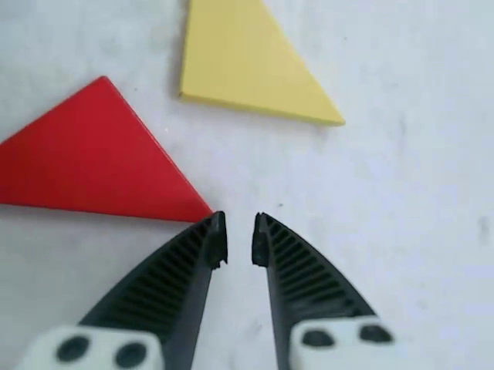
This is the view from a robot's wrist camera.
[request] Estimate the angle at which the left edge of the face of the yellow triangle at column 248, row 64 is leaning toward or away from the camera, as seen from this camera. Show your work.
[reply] Normal (right, down, forward): x=0.24, y=-0.01, z=-0.97
Result: Toward by 15°.
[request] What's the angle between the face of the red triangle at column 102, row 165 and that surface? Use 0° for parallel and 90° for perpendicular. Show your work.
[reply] Normal (right, down, forward): x=0.27, y=0.01, z=-0.96
Other normal: x=0.24, y=-0.01, z=-0.97
Result: 2°.
